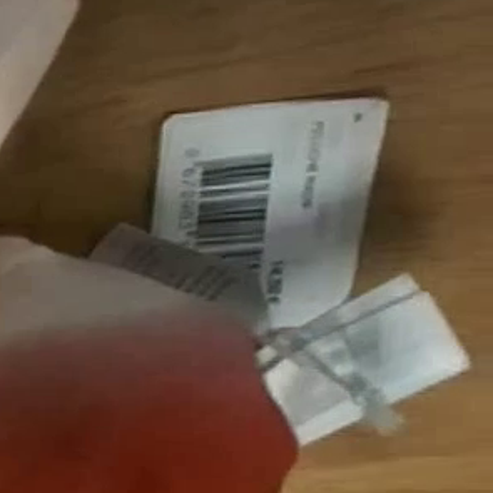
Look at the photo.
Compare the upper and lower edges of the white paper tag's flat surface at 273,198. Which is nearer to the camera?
the upper edge
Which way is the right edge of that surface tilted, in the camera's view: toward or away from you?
away from me
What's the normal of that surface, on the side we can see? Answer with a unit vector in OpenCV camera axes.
x=0.21, y=0.47, z=-0.85
